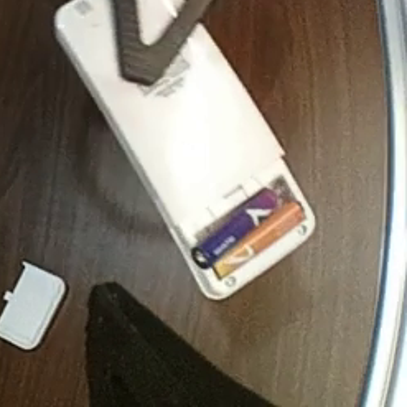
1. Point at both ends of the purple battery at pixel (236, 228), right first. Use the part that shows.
(276, 192) and (195, 262)
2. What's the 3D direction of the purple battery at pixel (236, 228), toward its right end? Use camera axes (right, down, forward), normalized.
x=0.76, y=-0.61, z=0.24
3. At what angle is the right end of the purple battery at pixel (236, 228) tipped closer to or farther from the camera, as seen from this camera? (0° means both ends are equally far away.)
farther by 15 degrees
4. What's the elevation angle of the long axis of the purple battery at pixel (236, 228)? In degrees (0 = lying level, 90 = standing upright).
8 degrees
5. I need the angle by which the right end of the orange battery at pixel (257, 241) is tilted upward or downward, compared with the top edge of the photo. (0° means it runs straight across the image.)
up by 38 degrees
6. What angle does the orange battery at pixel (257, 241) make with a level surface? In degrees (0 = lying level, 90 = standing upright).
9 degrees
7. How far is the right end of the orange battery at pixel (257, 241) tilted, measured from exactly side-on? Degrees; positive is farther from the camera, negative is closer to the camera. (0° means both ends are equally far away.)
17
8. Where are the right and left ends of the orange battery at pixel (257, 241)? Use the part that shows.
(299, 206) and (214, 274)
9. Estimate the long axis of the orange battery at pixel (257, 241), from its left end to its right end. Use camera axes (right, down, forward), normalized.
x=0.79, y=-0.56, z=0.25
